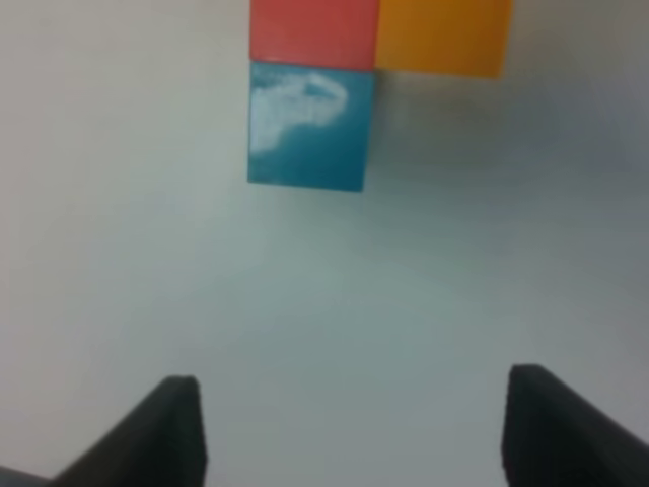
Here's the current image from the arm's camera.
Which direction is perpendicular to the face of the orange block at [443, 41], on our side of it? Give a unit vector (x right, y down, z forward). x=-0.07, y=0.32, z=-0.95
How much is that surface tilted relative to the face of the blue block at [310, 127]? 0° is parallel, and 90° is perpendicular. 1 deg.
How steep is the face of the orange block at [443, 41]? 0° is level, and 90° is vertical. 0 deg.
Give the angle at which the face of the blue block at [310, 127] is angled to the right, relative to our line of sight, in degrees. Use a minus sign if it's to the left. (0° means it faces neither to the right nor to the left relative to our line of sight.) -4
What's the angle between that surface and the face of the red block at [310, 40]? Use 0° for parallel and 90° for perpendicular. 4 deg.
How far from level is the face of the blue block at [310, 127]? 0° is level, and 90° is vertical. 1 deg.
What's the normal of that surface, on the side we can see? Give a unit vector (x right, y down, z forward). x=-0.05, y=0.31, z=-0.95
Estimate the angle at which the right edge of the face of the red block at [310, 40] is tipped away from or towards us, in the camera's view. 2 deg towards us.
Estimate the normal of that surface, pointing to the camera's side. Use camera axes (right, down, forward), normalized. x=-0.02, y=0.26, z=-0.97
